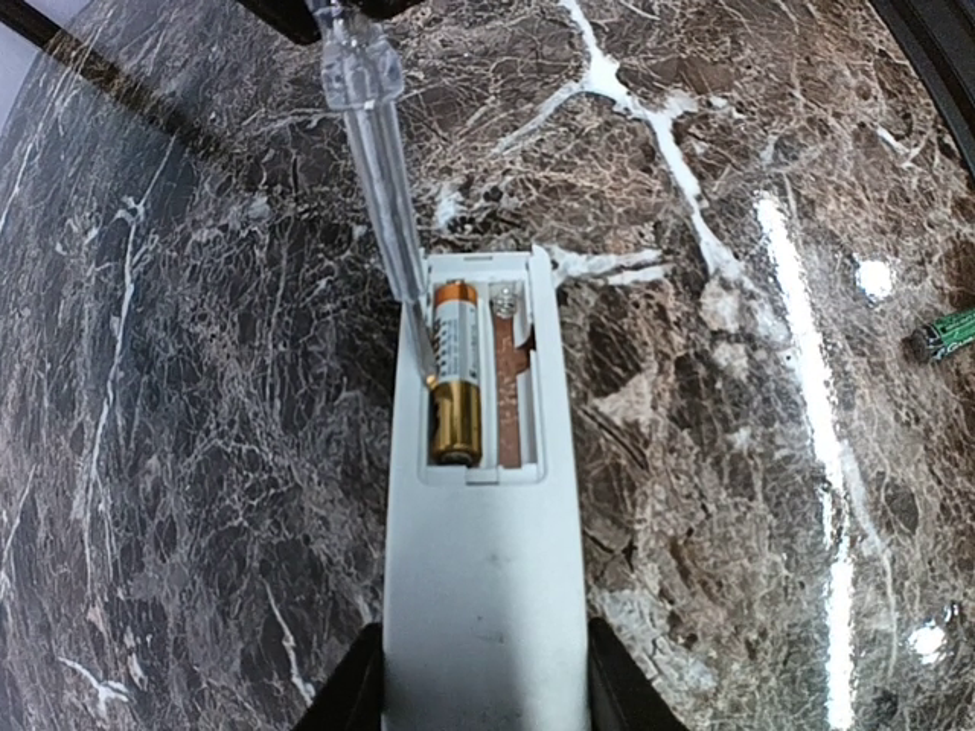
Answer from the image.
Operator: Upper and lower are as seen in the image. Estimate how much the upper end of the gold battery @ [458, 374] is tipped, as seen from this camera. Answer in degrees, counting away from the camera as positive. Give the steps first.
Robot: Ends: upper [455, 282]; lower [460, 465]
Axis, lower to upper (right, down, forward): x=-0.05, y=-0.83, z=0.55
Result: 34
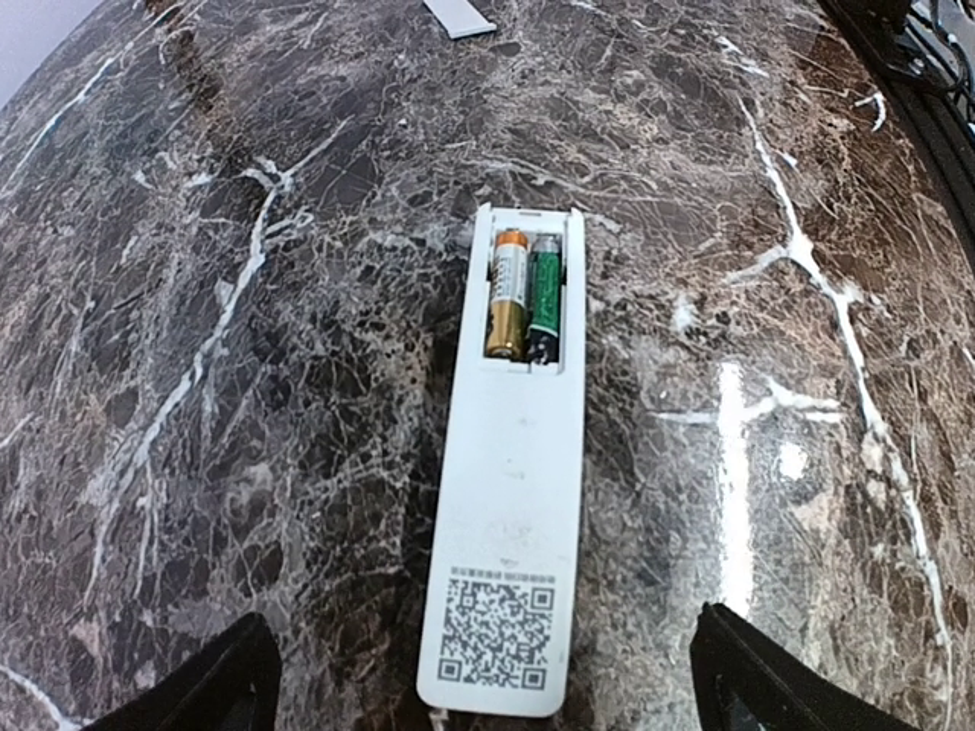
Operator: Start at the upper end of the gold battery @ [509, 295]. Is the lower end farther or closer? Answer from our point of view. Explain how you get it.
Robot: Ends: lower [505, 359]; upper [512, 230]
Axis, upper to lower (right, down, forward): x=-0.06, y=0.90, z=-0.43
Result: closer
